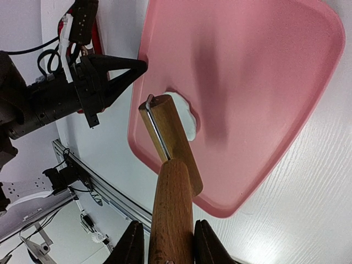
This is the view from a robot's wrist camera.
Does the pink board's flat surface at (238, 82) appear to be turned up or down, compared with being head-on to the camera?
down
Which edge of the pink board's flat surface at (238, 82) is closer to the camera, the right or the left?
the right edge
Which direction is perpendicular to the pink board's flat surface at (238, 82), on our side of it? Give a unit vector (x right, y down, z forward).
x=-0.60, y=0.36, z=-0.72
